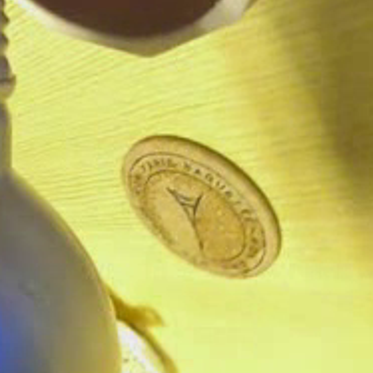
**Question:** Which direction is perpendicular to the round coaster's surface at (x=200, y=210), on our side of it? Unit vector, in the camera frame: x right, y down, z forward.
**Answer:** x=-0.48, y=0.61, z=-0.63

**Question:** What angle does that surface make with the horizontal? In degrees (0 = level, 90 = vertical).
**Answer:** 1°

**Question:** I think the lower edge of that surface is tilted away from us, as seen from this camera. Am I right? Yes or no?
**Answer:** yes

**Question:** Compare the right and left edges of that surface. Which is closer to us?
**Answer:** right

